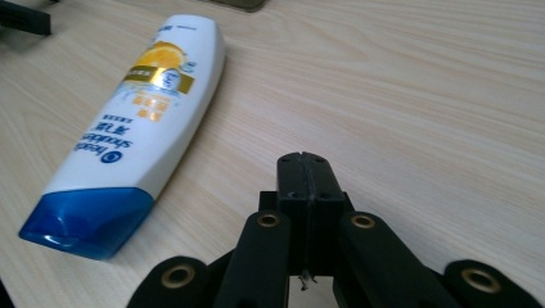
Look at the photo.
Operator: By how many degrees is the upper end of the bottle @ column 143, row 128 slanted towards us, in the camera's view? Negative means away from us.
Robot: -24
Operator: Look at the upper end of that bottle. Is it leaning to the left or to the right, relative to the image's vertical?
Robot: to the right
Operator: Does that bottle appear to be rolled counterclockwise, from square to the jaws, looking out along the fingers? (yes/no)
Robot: no
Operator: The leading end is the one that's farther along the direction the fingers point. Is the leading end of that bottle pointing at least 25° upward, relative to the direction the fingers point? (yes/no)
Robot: yes
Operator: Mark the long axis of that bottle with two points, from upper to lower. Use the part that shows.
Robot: column 208, row 17 and column 69, row 253
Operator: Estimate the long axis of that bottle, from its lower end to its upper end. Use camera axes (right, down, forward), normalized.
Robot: (0.28, -0.86, 0.43)
